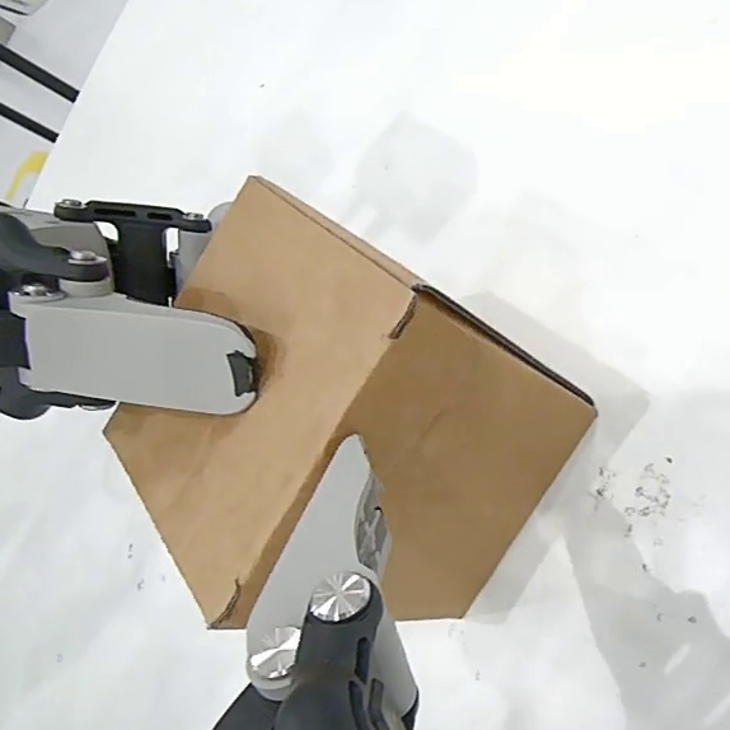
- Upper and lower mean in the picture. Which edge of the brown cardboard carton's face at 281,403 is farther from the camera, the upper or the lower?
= the upper edge
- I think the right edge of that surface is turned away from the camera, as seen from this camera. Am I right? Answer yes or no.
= no
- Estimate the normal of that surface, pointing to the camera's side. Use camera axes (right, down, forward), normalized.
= [-0.74, -0.30, -0.60]
